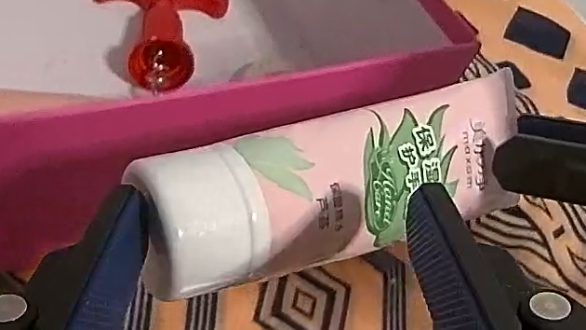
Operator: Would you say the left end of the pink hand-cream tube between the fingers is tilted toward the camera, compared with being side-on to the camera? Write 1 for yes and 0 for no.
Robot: 1
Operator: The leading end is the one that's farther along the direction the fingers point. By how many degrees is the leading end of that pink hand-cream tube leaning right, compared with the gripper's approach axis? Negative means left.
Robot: 57
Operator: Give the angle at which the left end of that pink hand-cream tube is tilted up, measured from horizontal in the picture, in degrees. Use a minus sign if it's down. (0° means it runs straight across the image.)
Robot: -20
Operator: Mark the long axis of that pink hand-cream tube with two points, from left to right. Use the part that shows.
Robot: <133, 251> and <524, 108>
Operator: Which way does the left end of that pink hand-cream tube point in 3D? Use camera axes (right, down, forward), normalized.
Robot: (-0.83, 0.26, -0.50)
